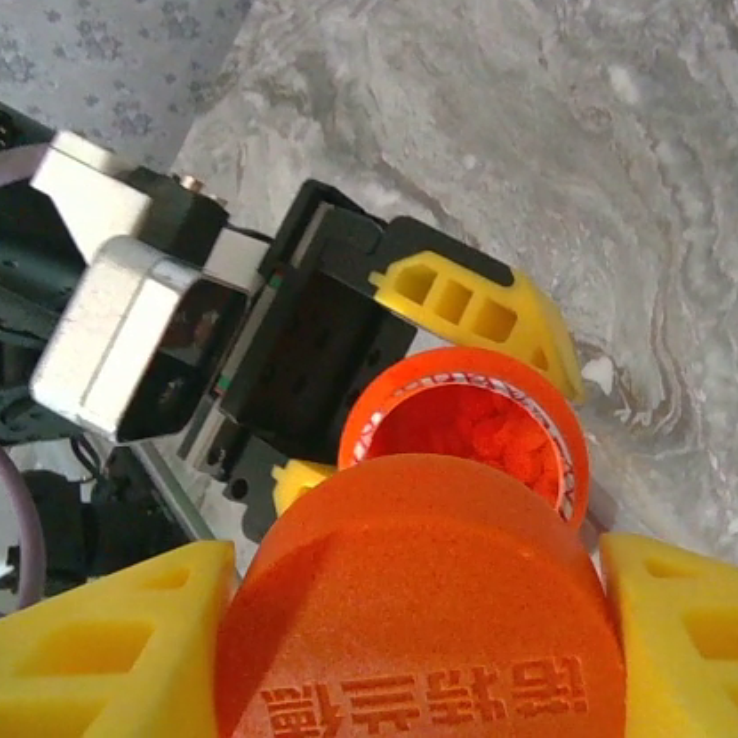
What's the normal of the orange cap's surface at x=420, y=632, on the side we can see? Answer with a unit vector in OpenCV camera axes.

x=-0.10, y=0.21, z=-0.97

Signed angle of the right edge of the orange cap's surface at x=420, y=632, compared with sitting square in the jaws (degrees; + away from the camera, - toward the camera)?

-3

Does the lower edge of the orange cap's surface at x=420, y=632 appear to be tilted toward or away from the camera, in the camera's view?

Away.

